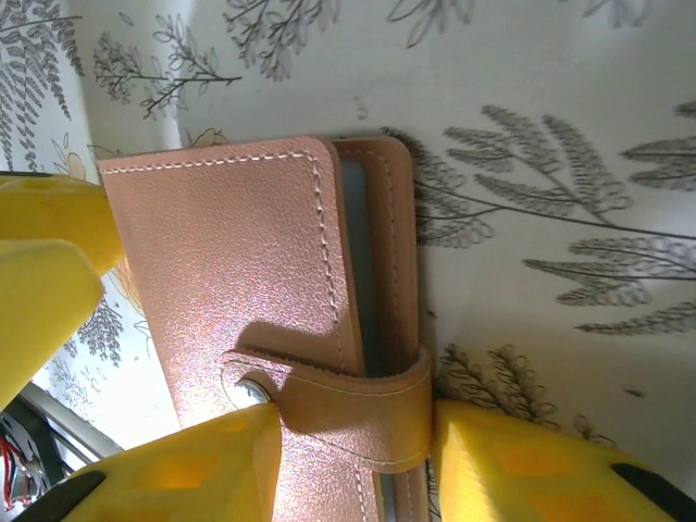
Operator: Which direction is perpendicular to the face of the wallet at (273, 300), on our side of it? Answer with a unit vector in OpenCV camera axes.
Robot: x=-0.54, y=0.31, z=-0.78
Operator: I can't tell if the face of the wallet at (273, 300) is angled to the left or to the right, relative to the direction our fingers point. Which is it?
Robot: to the left
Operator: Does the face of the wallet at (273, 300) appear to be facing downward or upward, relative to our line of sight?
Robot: downward
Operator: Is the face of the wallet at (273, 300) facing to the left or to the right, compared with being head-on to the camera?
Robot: to the left
